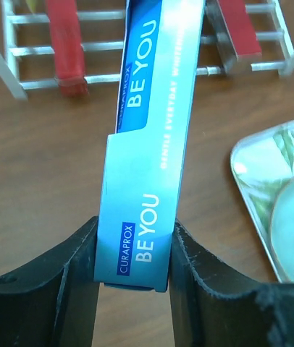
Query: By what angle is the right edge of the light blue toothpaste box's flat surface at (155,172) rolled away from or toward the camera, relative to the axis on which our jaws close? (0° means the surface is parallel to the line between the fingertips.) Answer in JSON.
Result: {"direction": "toward", "degrees": 1}
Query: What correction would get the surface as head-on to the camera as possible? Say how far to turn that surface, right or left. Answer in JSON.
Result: {"turn": "left", "degrees": 1}
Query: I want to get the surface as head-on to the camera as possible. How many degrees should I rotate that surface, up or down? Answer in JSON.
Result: {"turn": "down", "degrees": 1}
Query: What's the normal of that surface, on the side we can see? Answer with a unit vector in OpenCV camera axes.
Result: x=-0.01, y=-0.02, z=-1.00
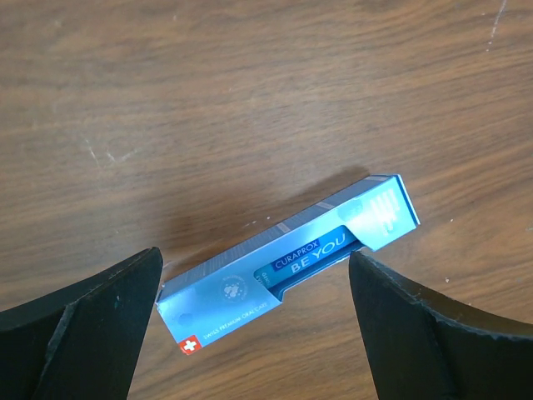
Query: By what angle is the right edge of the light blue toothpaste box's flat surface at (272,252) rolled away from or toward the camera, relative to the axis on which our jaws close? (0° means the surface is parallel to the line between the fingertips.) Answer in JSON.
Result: {"direction": "away", "degrees": 9}
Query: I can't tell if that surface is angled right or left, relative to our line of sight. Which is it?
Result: Right.
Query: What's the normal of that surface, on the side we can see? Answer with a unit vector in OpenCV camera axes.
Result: x=0.16, y=0.10, z=-0.98
